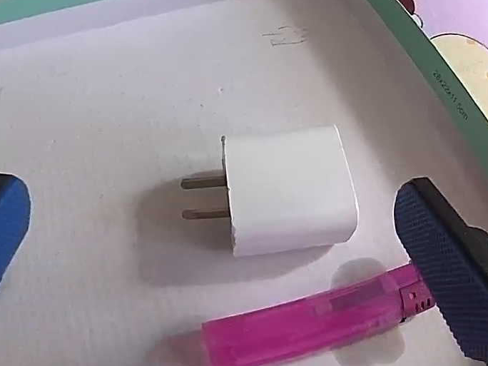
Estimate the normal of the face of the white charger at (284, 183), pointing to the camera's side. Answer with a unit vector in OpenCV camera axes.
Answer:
(0.03, -0.42, -0.91)
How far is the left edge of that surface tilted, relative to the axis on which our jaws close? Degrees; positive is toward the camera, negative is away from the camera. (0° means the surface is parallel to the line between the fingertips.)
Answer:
-2
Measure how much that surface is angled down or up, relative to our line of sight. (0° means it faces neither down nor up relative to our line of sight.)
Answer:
up by 25 deg
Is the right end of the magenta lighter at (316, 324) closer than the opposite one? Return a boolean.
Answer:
false
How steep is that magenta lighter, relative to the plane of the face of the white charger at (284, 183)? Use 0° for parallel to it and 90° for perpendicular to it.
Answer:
2 deg
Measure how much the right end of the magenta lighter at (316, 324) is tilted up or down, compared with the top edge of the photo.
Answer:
up by 17 deg
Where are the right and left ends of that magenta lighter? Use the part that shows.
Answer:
(427, 283) and (202, 352)
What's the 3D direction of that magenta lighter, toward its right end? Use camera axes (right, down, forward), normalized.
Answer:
(0.97, -0.22, 0.10)
